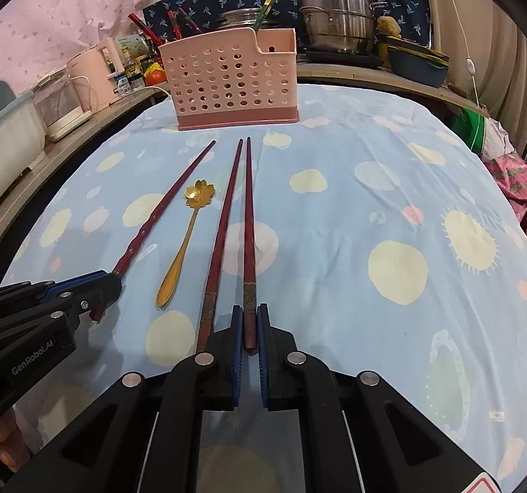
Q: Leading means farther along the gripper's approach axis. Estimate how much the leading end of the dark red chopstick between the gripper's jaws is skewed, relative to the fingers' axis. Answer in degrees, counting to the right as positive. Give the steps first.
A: Ends: upper 248,137; lower 250,354
Axis, lower to upper (right, down, forward): (-0.04, -0.76, 0.65)
Fingers: (-0.05, -0.22, 0.97)
Result: -1
